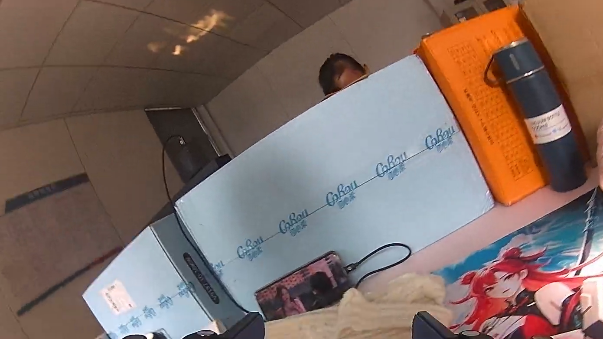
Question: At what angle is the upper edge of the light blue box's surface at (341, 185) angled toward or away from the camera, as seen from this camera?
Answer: 8 degrees toward.

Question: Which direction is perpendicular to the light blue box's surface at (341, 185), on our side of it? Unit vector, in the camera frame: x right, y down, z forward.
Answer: [-0.13, 0.09, -0.99]

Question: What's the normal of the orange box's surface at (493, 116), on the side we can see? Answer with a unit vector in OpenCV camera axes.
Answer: [-0.17, 0.07, -0.98]

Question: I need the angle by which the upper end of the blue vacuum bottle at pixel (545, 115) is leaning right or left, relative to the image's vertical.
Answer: 24 degrees left.

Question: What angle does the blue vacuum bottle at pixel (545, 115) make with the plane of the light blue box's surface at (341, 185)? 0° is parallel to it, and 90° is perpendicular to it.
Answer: 2 degrees.

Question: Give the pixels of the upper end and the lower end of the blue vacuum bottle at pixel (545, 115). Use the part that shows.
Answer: (508, 44) and (572, 189)

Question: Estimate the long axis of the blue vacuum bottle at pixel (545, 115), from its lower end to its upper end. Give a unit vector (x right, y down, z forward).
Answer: [-0.53, -0.85, 0.02]

